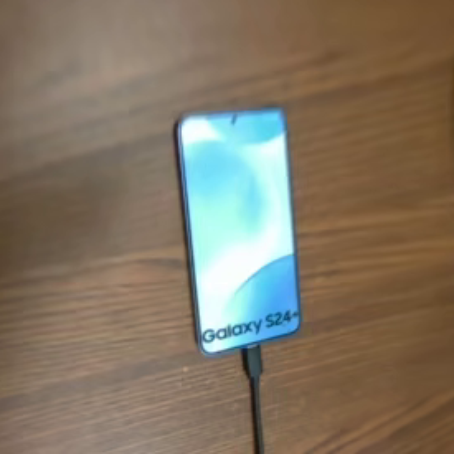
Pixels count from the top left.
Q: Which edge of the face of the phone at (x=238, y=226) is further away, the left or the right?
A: Right
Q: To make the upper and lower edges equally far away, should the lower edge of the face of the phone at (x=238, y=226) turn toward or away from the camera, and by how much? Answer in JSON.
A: {"turn": "toward", "degrees": 11}
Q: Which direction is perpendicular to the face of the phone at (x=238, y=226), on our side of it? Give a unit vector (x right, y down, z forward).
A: (0.34, 0.18, -0.92)
